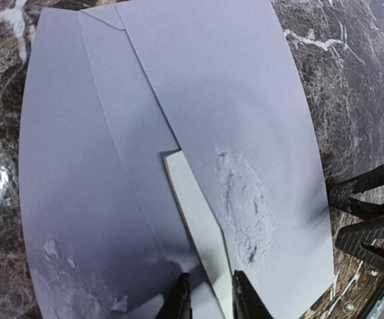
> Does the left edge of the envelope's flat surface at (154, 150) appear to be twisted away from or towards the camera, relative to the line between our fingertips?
Towards.
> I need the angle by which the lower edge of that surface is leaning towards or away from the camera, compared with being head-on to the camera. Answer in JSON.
{"direction": "towards", "degrees": 2}
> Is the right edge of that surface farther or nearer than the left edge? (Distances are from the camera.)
Farther.
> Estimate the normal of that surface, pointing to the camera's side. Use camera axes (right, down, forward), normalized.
x=0.41, y=0.01, z=-0.91
